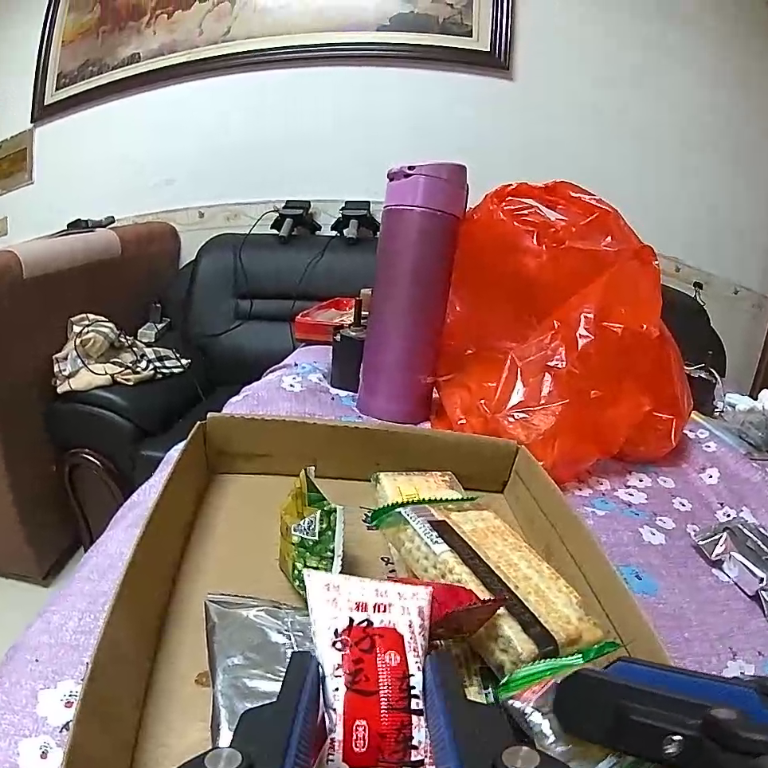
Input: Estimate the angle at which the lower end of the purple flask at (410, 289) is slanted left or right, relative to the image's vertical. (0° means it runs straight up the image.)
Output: left by 7 degrees
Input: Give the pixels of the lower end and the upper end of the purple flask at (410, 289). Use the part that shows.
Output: (393, 422) and (427, 159)
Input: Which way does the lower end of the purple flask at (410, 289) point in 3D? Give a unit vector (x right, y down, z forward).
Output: (-0.12, 0.98, 0.17)
